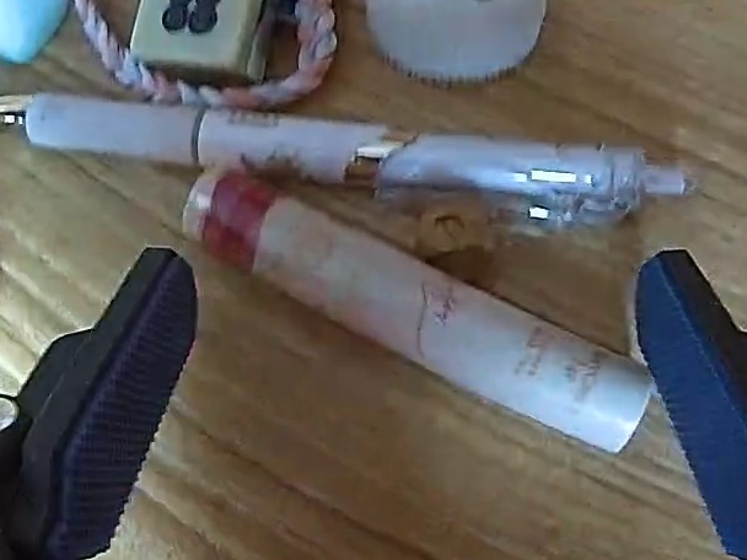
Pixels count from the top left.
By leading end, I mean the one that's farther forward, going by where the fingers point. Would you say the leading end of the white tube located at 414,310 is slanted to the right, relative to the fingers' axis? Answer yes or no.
No

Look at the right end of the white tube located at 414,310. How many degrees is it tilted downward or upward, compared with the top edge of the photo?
27° down

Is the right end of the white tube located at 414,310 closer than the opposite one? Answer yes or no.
Yes

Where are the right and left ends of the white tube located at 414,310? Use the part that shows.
641,419 and 194,187

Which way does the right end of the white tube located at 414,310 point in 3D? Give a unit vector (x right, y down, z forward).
x=0.86, y=0.46, z=-0.23

